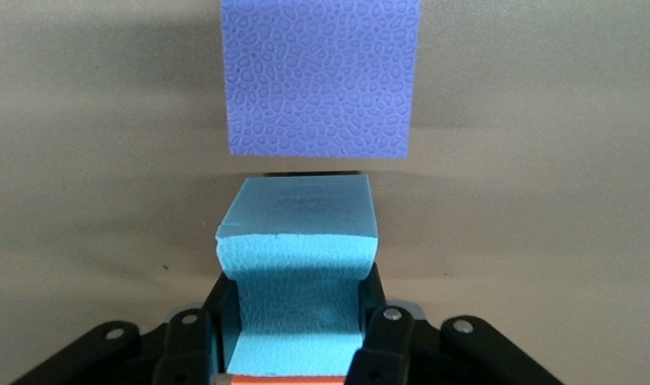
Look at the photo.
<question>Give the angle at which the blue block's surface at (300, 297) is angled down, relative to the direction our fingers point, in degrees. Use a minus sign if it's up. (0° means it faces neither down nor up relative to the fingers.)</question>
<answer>10</answer>
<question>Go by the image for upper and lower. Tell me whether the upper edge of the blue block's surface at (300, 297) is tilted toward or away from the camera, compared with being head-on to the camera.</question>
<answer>Toward the camera.</answer>
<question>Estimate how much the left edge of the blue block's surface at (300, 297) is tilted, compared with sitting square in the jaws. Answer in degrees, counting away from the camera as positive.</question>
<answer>1</answer>
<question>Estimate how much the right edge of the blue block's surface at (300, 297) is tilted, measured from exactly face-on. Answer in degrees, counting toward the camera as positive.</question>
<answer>5</answer>
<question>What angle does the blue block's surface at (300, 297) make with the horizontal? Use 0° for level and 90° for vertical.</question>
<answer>3 deg.</answer>
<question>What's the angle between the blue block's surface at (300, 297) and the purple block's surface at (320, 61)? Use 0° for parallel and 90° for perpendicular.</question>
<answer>3 deg.</answer>
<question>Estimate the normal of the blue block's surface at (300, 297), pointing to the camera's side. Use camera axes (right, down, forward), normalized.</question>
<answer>(-0.01, 0.40, -0.92)</answer>
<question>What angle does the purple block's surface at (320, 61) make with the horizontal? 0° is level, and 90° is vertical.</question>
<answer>1 deg.</answer>
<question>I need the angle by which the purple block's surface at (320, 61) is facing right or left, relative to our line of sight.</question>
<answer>2 deg left.</answer>
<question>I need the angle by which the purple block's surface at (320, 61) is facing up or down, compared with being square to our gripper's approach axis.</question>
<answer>13 deg down.</answer>
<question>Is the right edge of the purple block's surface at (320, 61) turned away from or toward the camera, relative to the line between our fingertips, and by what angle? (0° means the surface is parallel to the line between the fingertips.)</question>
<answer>2 deg toward the camera.</answer>
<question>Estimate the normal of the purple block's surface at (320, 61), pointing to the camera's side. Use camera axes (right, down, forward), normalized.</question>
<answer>(-0.03, 0.45, -0.89)</answer>
